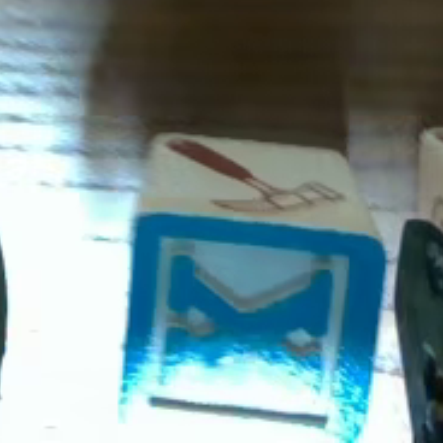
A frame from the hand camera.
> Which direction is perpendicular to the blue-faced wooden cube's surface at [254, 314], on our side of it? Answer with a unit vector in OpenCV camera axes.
x=0.00, y=0.36, z=-0.93
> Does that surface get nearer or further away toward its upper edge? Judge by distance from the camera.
Nearer.
